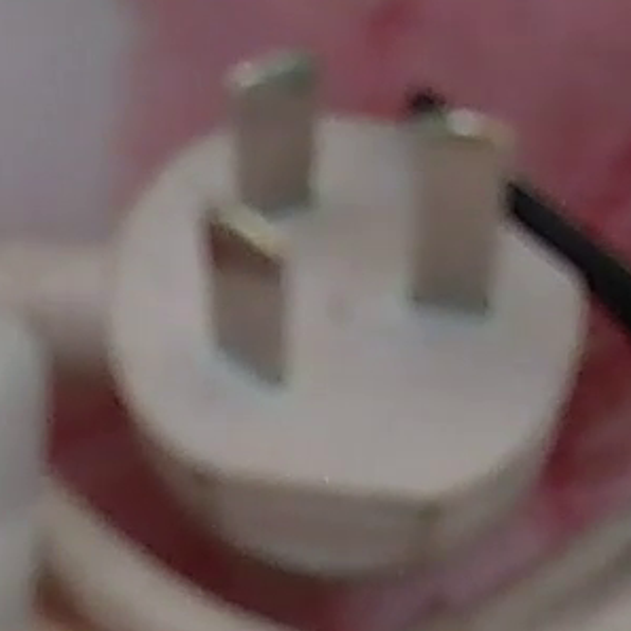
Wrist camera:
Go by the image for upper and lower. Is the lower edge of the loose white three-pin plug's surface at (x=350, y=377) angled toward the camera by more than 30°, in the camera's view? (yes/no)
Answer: no
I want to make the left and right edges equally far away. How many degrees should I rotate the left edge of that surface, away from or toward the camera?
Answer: turn it 5° away from the camera
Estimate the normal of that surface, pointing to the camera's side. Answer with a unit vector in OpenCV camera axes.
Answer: x=0.05, y=-0.41, z=-0.91
